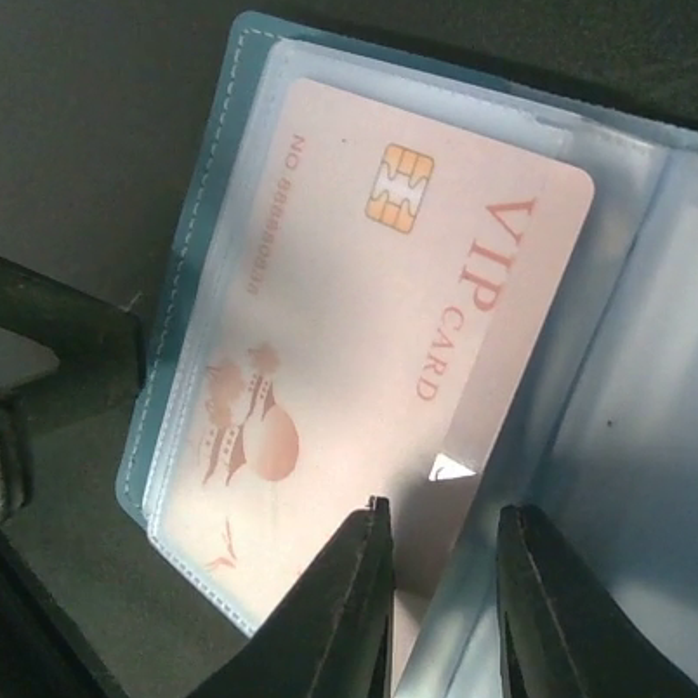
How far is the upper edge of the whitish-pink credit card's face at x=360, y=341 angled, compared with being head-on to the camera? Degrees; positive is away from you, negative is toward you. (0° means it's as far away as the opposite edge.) -2
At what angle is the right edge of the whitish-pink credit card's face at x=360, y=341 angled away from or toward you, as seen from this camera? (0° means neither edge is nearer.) 39 deg toward.
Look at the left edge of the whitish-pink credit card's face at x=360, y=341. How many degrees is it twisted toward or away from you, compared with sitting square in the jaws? 32 deg away.
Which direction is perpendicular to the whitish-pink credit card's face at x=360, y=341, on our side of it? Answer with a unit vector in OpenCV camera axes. x=-0.64, y=0.03, z=-0.76
